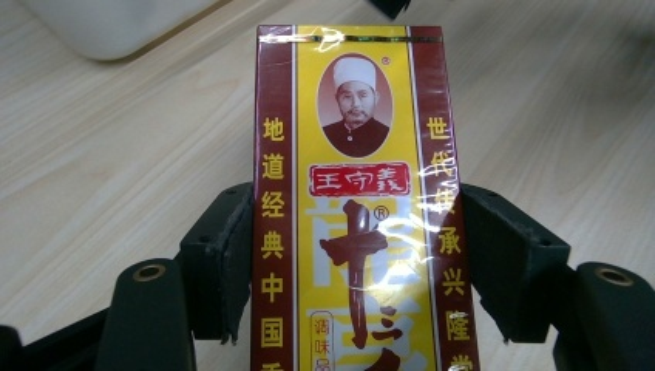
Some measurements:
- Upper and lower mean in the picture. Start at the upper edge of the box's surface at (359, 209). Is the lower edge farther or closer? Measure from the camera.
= closer
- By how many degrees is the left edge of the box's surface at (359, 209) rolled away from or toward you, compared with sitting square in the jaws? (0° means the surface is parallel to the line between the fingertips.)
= 3 deg toward me
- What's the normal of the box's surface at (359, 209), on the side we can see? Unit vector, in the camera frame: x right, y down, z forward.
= (0.05, -0.24, -0.97)
